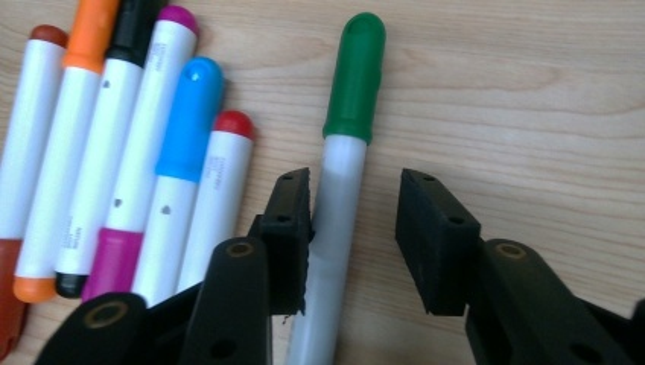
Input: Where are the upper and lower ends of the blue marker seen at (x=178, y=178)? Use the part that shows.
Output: (x=204, y=57) and (x=150, y=306)
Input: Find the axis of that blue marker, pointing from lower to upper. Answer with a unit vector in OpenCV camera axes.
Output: (0.15, -0.98, 0.14)
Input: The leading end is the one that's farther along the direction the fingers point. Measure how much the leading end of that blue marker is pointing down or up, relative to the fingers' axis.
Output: up by 64°
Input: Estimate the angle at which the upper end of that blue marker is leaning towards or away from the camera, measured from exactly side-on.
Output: away from the camera by 5°
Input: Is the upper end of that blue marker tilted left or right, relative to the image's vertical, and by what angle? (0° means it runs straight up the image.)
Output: right by 12°
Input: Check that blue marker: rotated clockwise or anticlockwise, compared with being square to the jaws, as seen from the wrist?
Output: clockwise
